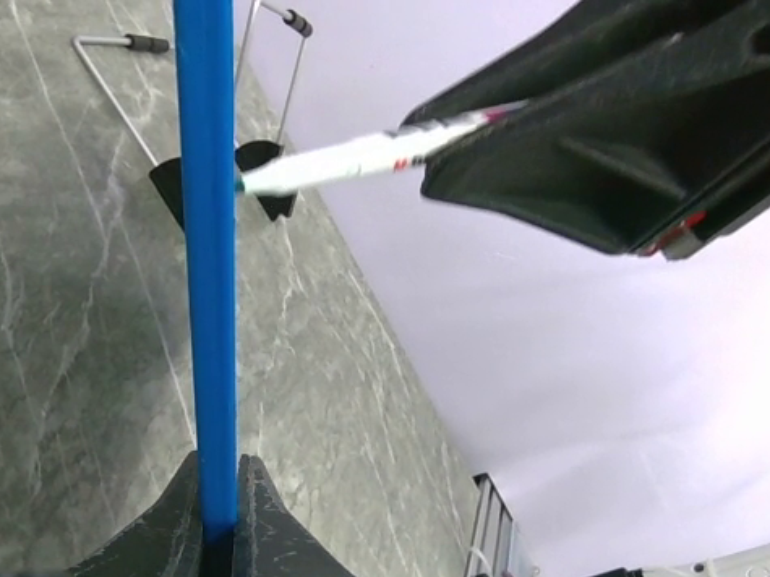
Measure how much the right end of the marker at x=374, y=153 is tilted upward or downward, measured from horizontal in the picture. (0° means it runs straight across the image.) 16° up
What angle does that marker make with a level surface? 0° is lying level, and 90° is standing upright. 50°
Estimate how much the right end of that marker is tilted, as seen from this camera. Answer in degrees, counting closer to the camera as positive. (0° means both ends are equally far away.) -26
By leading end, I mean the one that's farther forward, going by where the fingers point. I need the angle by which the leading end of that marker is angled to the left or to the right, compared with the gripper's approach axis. 69° right
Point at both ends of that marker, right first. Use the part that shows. x=528, y=109 and x=236, y=193
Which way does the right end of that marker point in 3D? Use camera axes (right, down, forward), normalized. (0.88, -0.28, 0.38)
